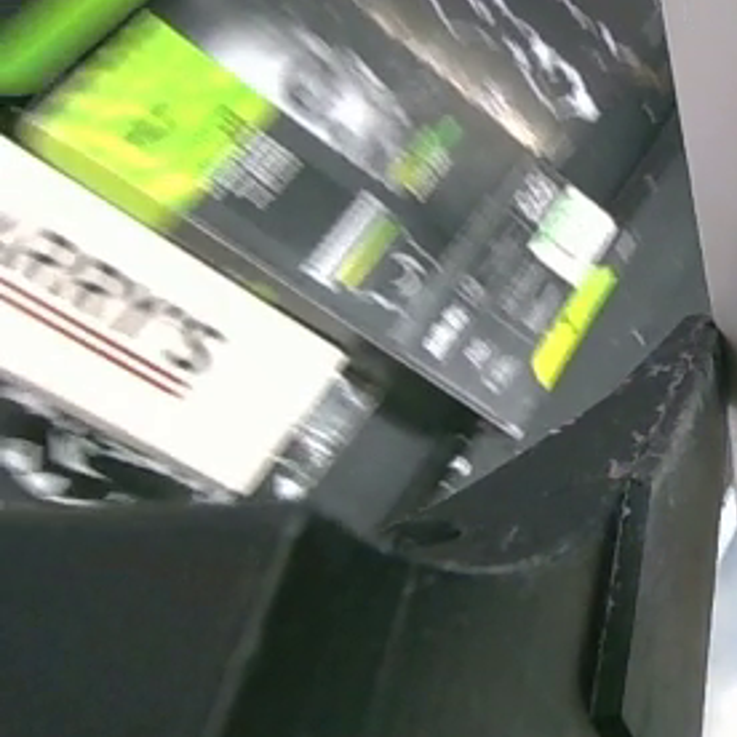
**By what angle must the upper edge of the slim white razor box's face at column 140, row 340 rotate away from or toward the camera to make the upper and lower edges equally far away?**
Turn it toward the camera by 4 deg.

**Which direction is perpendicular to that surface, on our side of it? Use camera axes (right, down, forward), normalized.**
(0.24, -0.05, -0.97)

